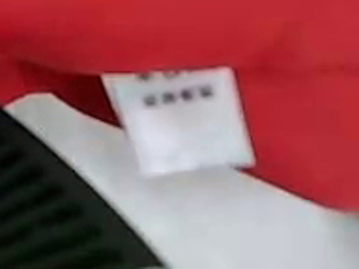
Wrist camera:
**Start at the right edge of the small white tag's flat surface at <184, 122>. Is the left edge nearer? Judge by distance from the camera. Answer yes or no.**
yes

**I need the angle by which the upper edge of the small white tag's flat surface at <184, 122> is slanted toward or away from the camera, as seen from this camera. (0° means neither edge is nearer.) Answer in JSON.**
{"direction": "toward", "degrees": 27}

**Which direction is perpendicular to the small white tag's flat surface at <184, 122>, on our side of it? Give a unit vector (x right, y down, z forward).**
(0.23, 0.45, -0.86)

